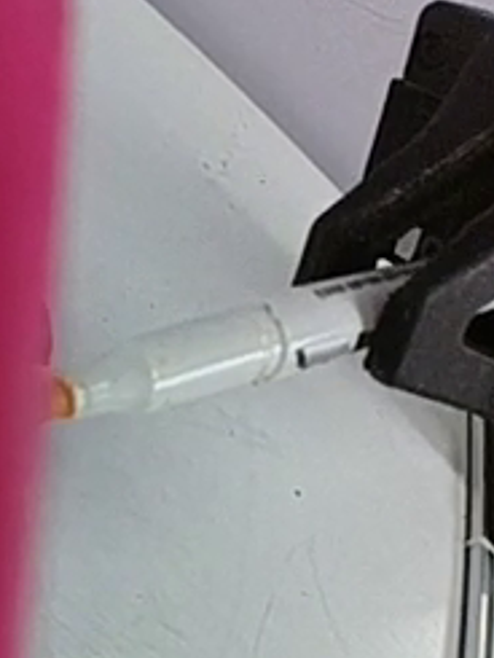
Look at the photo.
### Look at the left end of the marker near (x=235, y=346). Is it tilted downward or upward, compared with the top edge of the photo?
Down.

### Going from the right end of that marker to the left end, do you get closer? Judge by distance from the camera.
Yes.

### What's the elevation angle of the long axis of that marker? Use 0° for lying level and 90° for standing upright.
18°.

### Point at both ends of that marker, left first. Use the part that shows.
(x=50, y=408) and (x=420, y=283)

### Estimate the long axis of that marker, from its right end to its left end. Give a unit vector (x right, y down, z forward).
[-0.72, 0.24, -0.65]

